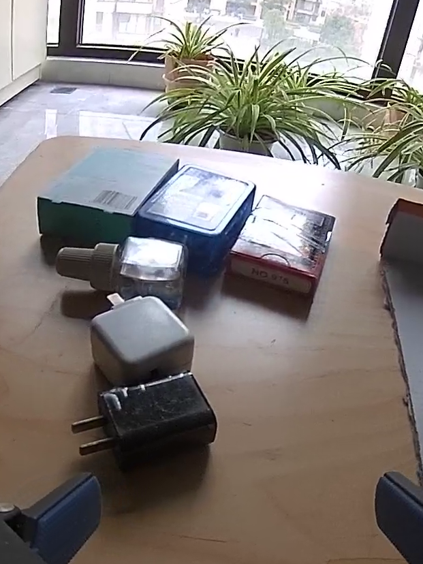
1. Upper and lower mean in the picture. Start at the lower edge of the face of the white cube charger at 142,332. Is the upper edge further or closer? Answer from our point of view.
further
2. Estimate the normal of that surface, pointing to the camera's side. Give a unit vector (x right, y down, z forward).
x=0.12, y=-0.76, z=-0.64
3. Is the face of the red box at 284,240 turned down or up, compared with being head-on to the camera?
up
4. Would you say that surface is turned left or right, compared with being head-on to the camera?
right
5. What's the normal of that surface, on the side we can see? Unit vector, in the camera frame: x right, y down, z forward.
x=0.13, y=-0.79, z=-0.60
